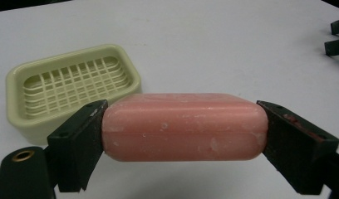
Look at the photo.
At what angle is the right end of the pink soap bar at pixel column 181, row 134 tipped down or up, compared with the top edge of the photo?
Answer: 2° down
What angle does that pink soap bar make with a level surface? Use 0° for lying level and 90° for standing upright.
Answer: 2°
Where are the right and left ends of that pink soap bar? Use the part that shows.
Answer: column 268, row 137 and column 101, row 130
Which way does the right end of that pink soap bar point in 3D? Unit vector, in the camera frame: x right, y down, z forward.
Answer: (1.00, 0.05, 0.06)
